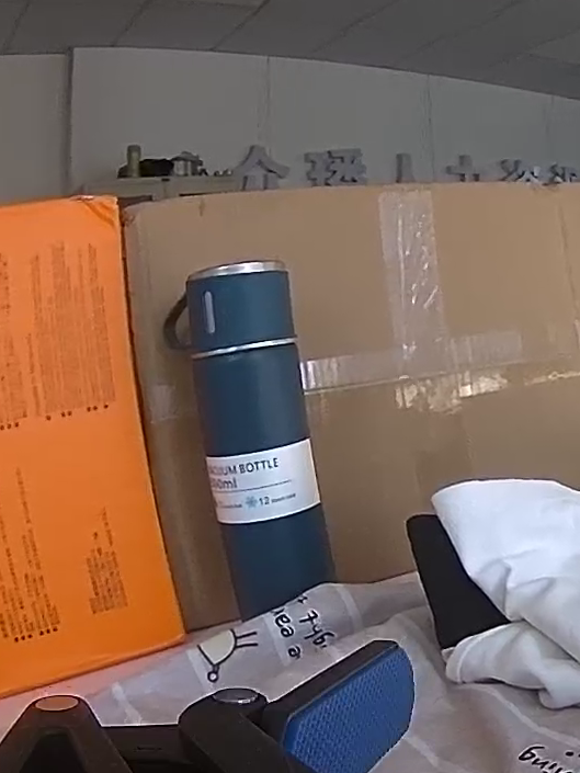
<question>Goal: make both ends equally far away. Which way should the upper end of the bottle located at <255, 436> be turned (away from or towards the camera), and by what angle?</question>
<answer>turn it away from the camera by 4 deg</answer>
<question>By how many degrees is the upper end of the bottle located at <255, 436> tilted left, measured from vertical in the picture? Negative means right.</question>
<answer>11</answer>
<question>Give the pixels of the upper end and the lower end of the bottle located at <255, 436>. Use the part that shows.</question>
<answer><227, 264> and <294, 605></answer>
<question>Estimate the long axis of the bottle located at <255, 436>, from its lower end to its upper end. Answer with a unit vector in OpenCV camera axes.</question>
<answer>(-0.19, -0.98, -0.01)</answer>
